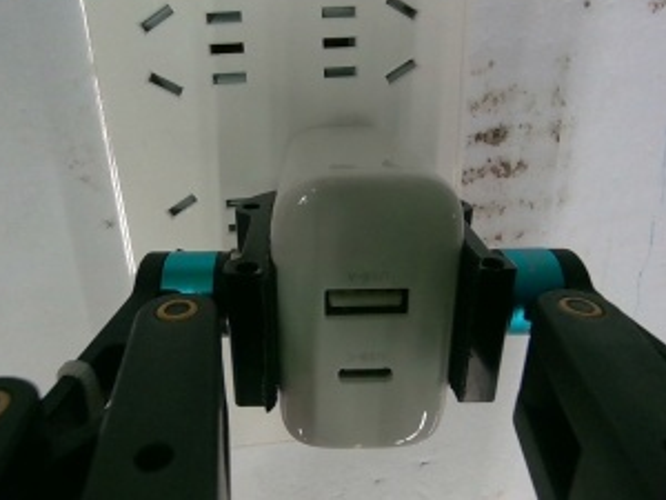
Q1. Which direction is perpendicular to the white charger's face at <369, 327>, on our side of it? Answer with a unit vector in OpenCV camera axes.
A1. (0.12, 0.33, -0.94)

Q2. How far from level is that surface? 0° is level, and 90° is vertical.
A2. 4 deg

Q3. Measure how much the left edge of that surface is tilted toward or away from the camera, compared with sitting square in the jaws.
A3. 3 deg toward

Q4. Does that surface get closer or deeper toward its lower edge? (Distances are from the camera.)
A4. Deeper

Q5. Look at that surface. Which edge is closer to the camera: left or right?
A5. Left

